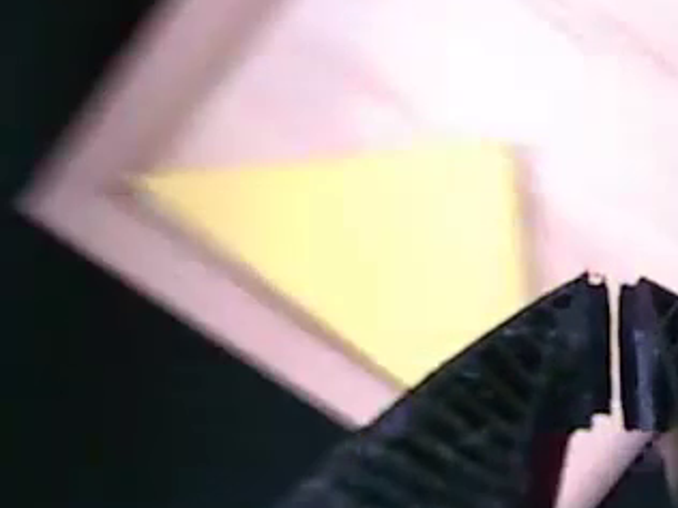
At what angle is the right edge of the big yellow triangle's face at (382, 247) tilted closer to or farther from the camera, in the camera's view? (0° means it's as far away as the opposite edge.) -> Closer by 11 degrees
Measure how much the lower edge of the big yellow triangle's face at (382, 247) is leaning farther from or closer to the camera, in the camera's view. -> Farther by 10 degrees
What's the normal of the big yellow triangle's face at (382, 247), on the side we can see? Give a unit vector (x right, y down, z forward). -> (-0.23, 0.18, -0.96)
